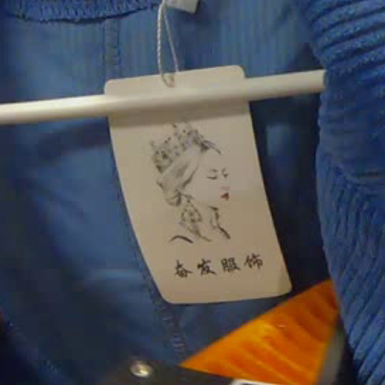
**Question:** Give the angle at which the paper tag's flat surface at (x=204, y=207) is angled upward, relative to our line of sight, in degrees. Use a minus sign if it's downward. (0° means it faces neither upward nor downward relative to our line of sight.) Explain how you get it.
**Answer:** Normal (right, down, forward): (-0.22, 0.28, -0.93)
Result: -19

